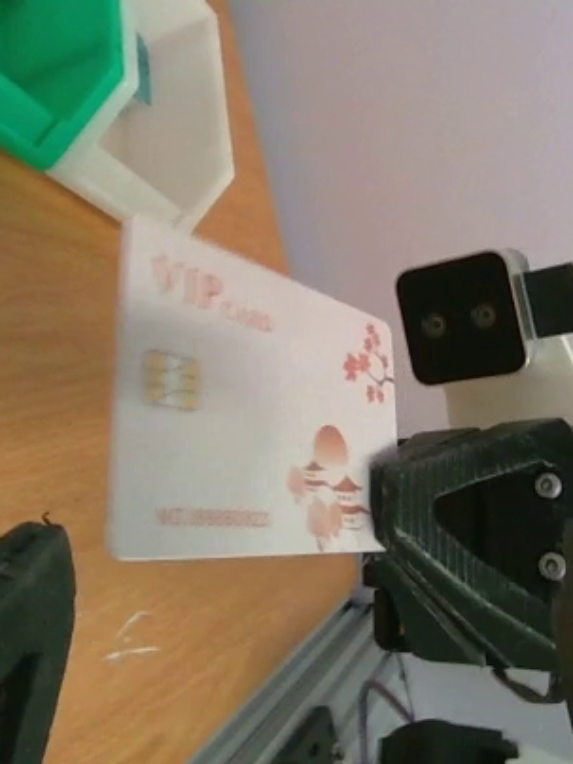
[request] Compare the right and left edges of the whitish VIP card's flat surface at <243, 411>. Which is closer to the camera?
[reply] left
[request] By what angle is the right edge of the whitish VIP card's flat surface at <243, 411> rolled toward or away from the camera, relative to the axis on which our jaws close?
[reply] 56° away
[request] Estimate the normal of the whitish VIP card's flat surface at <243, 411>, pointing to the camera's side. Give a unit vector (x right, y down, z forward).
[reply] [0.81, -0.09, -0.58]
